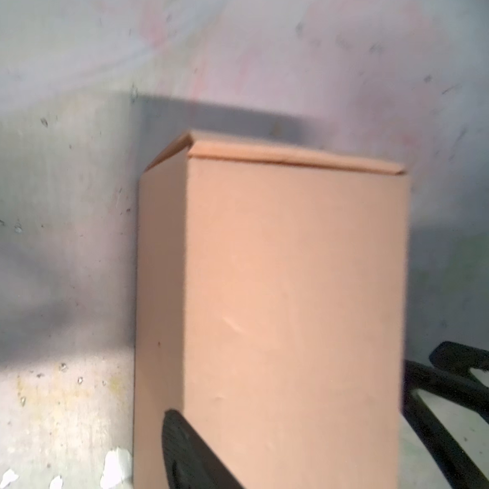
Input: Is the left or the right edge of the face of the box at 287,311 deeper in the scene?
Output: the right edge
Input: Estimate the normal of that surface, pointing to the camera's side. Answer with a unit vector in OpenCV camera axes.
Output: x=0.66, y=-0.03, z=-0.75
